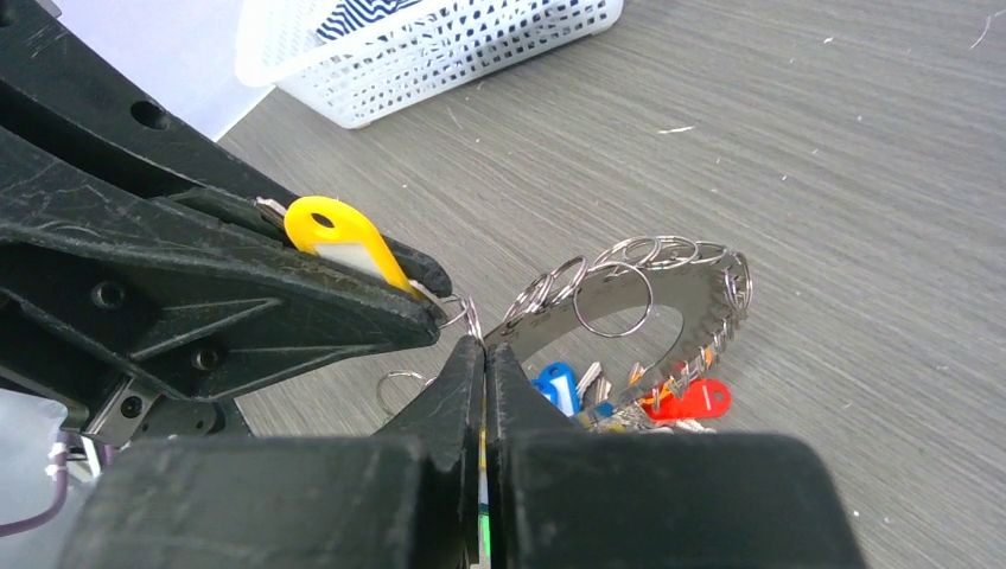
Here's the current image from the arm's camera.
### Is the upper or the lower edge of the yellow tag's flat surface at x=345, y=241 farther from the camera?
The lower edge

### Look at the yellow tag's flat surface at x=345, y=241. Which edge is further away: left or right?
The left edge

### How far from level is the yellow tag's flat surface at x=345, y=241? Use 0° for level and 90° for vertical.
79°

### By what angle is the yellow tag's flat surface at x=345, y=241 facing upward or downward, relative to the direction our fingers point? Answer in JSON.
{"direction": "down", "degrees": 3}

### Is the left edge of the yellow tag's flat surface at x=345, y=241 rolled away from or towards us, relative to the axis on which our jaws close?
Away

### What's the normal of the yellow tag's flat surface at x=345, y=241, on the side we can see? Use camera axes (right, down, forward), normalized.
[-0.18, 0.78, -0.60]

